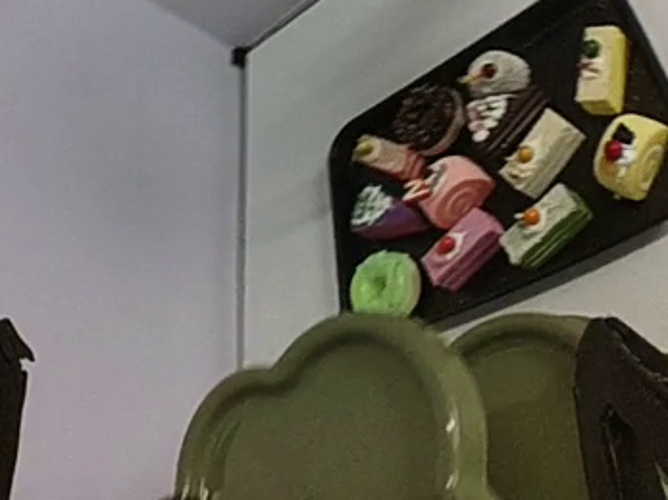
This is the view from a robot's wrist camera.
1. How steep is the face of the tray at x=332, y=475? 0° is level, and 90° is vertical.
6°.
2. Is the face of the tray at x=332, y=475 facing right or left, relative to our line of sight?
Left.
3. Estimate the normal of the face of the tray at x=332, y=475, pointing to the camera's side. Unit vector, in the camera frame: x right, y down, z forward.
(-0.74, -0.18, -0.65)
